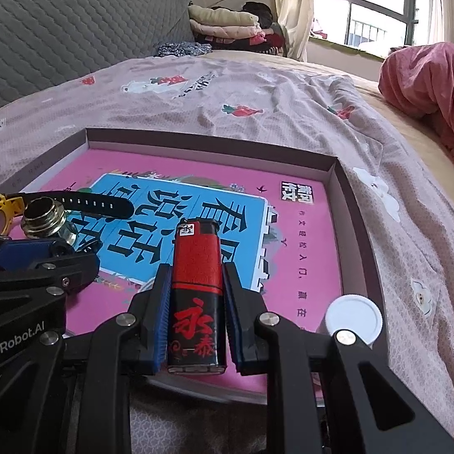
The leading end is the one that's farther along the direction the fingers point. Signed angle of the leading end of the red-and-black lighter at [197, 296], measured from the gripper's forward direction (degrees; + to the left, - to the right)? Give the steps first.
Ends: upper [197, 217]; lower [196, 374]
Axis, lower to upper (right, down, forward): x=-0.07, y=-0.75, z=0.66
Fingers: x=-0.11, y=-0.34, z=0.94
Result: 0

